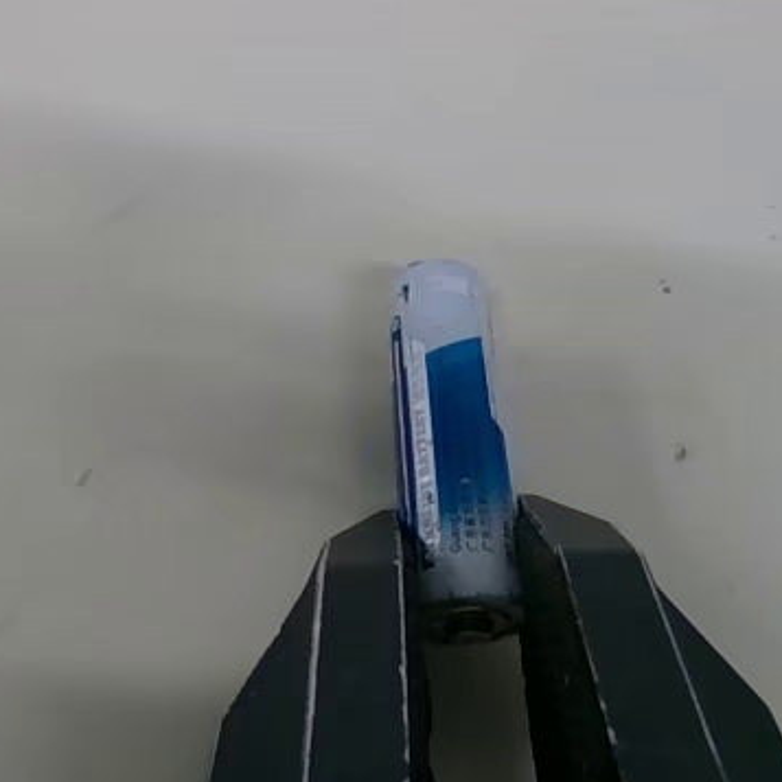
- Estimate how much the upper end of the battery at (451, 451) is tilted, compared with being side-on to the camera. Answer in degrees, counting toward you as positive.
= -38
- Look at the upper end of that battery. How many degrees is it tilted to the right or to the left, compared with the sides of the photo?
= Left by 6 degrees
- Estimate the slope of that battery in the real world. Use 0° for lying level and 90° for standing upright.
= 4 degrees
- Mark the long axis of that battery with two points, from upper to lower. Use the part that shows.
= (431, 259) and (470, 640)
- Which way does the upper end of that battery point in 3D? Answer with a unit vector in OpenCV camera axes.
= (-0.04, -0.76, 0.64)
